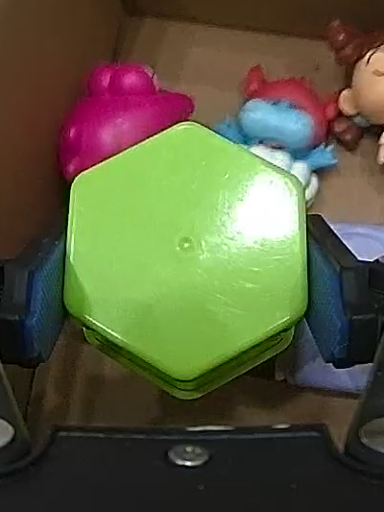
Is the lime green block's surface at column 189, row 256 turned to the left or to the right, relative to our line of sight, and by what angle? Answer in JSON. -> {"direction": "left", "degrees": 3}
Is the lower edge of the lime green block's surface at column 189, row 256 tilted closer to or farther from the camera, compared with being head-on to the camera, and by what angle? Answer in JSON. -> {"direction": "closer", "degrees": 12}
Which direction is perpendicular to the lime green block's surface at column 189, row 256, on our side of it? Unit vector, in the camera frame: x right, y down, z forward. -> (-0.04, -0.21, -0.98)
